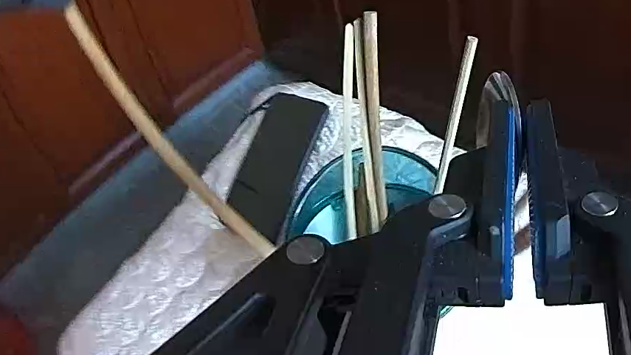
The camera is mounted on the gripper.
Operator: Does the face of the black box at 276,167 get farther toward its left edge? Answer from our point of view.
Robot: yes
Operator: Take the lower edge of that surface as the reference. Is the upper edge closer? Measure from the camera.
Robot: no
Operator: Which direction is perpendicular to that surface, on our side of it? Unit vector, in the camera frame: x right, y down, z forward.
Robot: [-0.49, -0.34, -0.81]
